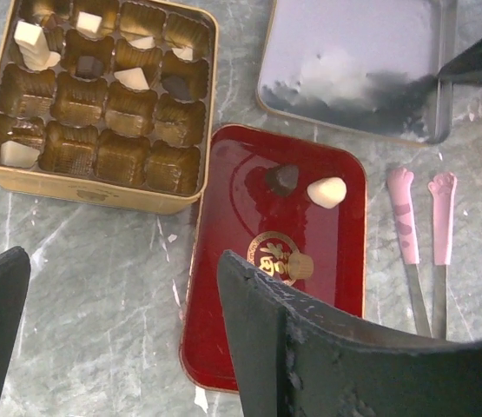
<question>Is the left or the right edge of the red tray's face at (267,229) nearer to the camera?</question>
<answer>Left.</answer>
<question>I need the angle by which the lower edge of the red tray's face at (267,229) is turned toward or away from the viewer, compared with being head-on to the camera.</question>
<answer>Toward by 12°.</answer>
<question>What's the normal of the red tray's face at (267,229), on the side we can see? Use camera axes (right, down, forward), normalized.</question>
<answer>x=0.41, y=-0.23, z=-0.88</answer>
